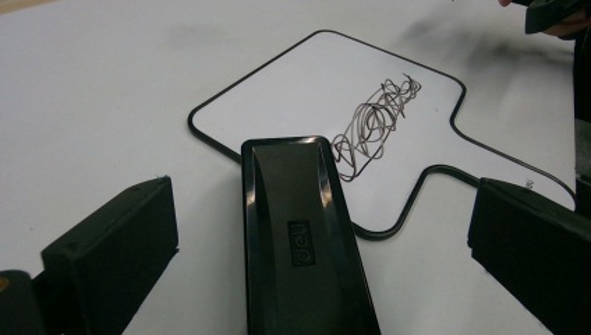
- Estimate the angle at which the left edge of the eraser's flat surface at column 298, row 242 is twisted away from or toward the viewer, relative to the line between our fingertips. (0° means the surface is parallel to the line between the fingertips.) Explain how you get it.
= Normal (right, down, forward): [0.08, -0.64, -0.76]
Line between the fingertips: [1.00, 0.00, 0.00]
Result: 5 deg toward
